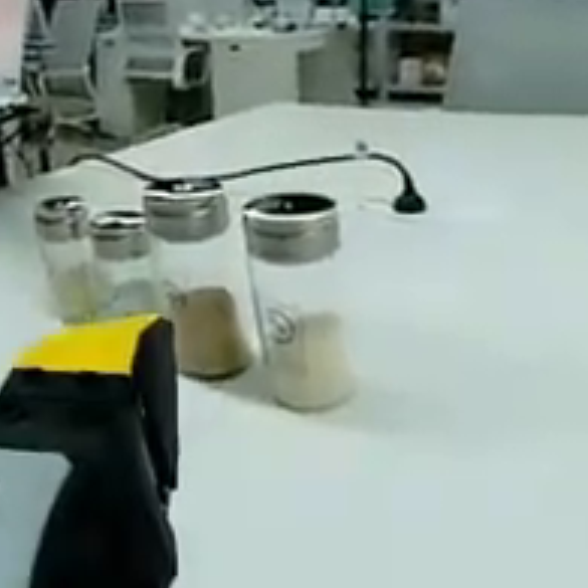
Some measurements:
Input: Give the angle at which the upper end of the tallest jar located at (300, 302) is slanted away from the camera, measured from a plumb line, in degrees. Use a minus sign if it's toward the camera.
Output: 2
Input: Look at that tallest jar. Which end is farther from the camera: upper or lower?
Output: the lower end
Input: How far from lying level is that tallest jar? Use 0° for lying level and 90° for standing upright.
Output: 88 degrees
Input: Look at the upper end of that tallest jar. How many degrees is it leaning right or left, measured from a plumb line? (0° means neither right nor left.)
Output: 0 degrees
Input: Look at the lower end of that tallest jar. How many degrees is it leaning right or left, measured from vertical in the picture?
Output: right by 8 degrees
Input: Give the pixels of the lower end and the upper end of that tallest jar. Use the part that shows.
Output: (318, 410) and (288, 193)
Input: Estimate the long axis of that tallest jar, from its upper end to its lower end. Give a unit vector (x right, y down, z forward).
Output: [0.10, 0.91, 0.40]
